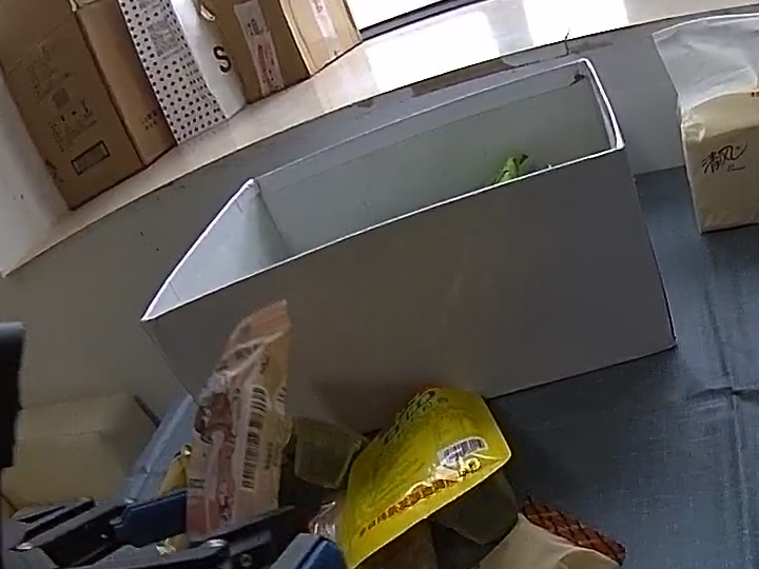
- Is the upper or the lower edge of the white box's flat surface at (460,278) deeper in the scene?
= Lower
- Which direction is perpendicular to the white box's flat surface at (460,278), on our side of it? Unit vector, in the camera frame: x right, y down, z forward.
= [-0.15, 0.52, -0.84]
